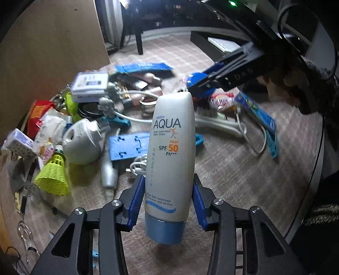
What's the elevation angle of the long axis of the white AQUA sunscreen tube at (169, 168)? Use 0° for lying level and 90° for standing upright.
17°

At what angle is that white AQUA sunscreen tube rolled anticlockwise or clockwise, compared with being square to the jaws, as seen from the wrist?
clockwise by 3°

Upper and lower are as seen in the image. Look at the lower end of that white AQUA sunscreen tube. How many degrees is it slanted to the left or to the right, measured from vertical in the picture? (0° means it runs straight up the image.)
left by 3°

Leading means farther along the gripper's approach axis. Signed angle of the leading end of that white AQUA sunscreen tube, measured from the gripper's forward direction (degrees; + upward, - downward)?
66

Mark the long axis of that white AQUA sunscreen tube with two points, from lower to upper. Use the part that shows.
(164, 244) and (173, 90)

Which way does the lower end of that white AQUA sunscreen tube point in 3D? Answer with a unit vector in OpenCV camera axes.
[-0.06, 0.98, -0.20]

